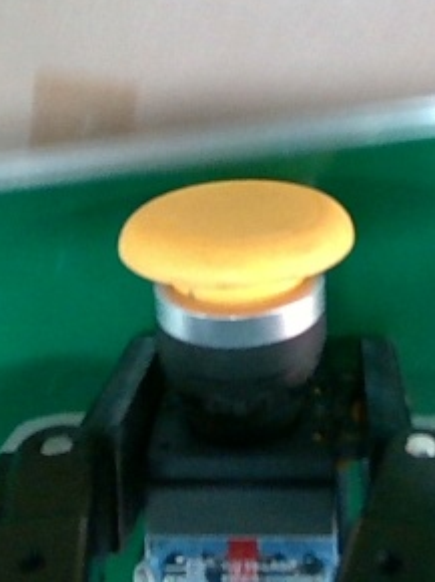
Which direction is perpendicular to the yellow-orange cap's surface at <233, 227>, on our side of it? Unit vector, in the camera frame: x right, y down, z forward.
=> x=-0.07, y=-0.82, z=-0.57
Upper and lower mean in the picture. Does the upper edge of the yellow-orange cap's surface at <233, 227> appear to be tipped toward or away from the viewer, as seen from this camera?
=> away
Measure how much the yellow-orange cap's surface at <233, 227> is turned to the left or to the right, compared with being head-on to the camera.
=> 7° left
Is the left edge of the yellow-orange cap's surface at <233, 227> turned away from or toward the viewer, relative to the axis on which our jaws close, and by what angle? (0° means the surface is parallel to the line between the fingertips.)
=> 0°
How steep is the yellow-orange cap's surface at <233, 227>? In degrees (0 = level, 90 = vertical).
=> 77°
